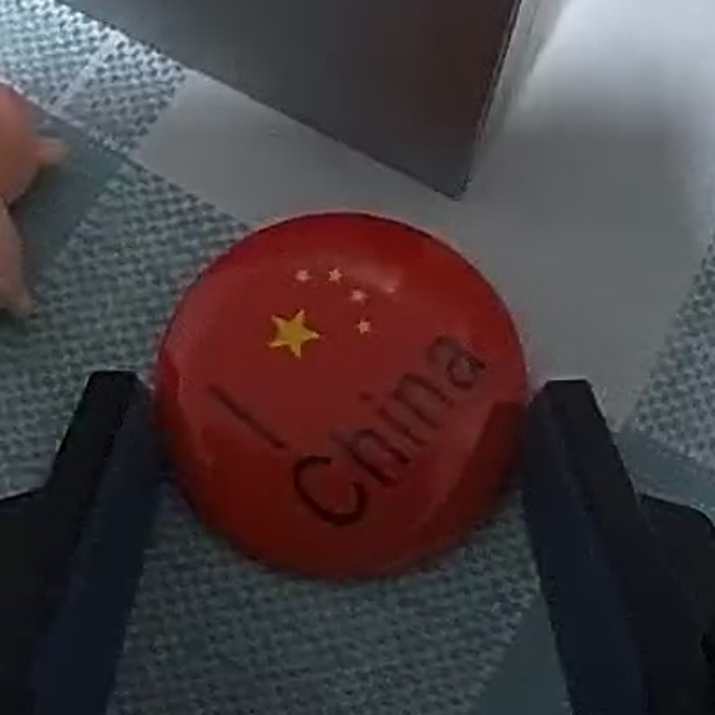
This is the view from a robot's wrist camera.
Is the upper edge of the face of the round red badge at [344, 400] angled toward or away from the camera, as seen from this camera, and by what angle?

5° away from the camera

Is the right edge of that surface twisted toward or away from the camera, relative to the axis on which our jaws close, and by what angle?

4° away from the camera

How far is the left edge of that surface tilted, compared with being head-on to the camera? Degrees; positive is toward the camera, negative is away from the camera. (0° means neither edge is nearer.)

4

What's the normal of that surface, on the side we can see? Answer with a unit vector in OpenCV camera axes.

(0.08, -0.12, -0.99)

